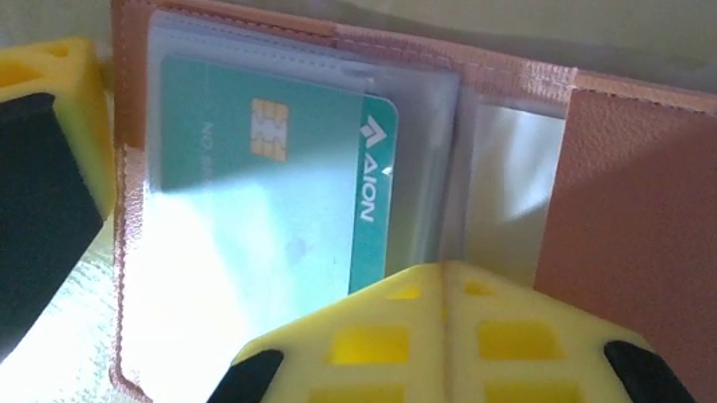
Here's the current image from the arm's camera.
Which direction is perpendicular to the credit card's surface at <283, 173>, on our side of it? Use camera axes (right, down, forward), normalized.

(-0.48, 0.36, -0.80)

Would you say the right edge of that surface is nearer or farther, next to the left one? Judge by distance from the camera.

Nearer.

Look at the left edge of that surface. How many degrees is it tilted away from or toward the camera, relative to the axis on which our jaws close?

20 degrees away.

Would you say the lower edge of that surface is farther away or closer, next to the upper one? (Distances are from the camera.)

Farther away.

